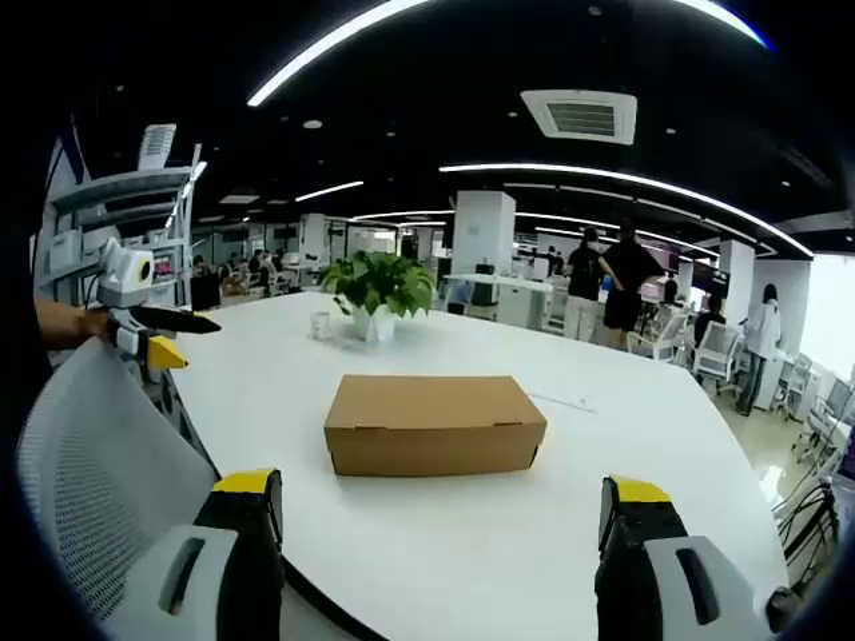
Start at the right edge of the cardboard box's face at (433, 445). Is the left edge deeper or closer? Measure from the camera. closer
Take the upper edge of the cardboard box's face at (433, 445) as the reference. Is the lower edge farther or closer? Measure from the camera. farther
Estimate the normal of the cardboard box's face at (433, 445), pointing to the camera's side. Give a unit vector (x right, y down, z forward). [0.09, 0.25, -0.96]
